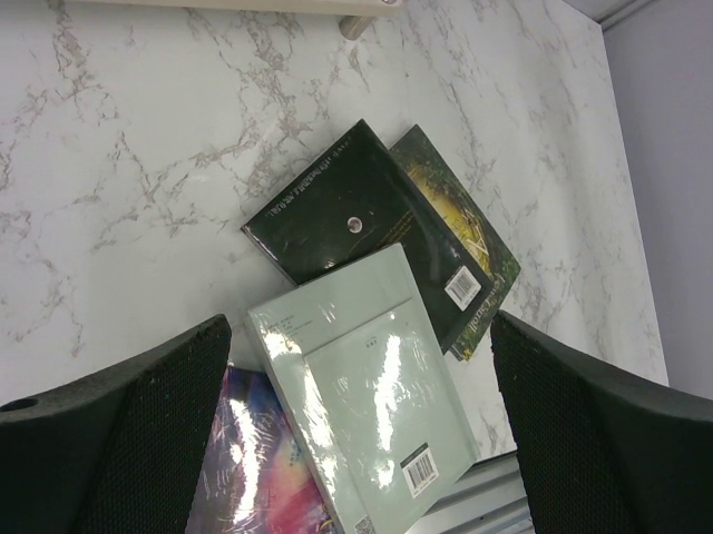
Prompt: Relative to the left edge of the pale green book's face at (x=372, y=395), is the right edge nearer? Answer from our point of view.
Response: nope

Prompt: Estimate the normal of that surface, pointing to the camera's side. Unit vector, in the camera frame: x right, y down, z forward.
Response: x=0.53, y=-0.15, z=-0.84

